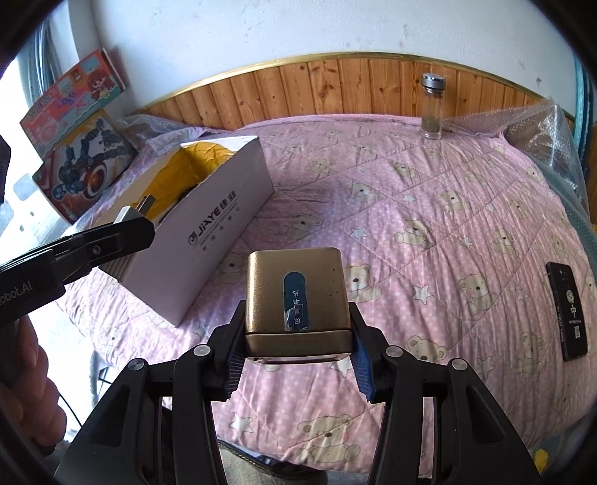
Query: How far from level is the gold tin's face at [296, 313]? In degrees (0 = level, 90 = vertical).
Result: 11°
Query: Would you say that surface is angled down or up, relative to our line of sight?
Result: up
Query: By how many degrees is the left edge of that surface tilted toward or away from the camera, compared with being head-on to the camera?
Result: 5° away
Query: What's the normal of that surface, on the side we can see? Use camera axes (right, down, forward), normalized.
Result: [-0.08, -0.53, -0.84]
